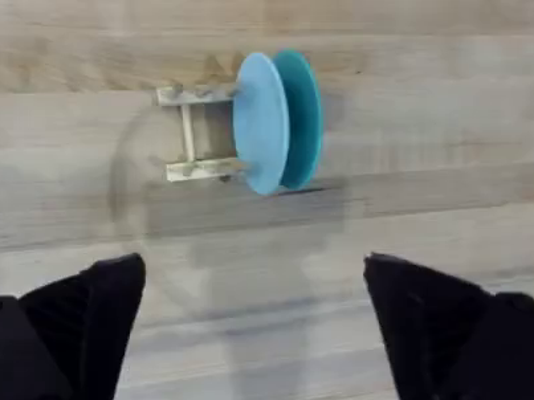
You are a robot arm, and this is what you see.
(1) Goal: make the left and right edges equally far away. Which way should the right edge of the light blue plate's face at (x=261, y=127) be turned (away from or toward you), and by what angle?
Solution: turn it 68° away from me
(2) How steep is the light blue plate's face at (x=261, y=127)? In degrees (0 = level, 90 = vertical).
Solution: 83°
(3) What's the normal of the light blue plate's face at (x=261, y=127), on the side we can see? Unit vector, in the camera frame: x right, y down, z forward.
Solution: [-0.92, 0.11, -0.37]
